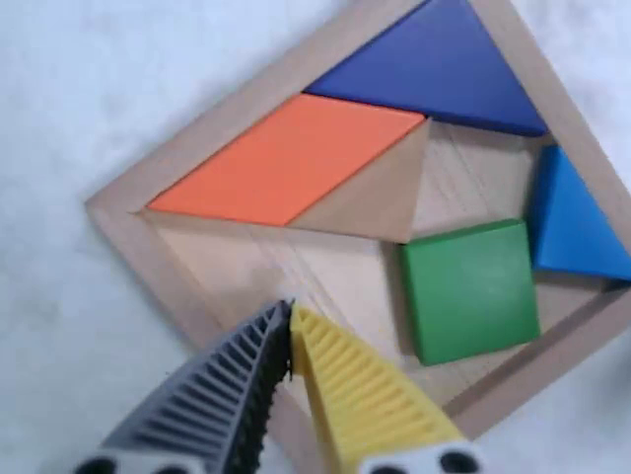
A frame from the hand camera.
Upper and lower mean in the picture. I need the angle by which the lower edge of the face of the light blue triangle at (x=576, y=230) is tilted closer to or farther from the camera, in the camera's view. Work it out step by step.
Normal (right, down, forward): [0.12, 0.03, -0.99]
Result: 1° farther

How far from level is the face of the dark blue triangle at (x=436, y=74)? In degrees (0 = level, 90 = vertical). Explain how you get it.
Normal (right, down, forward): [0.09, 0.08, -0.99]
Up: [0.08, 0.06, -0.99]
Result: 1°

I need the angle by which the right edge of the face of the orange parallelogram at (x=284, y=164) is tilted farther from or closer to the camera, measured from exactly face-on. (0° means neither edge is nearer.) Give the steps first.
Normal (right, down, forward): [0.09, 0.09, -0.99]
Result: 1° farther

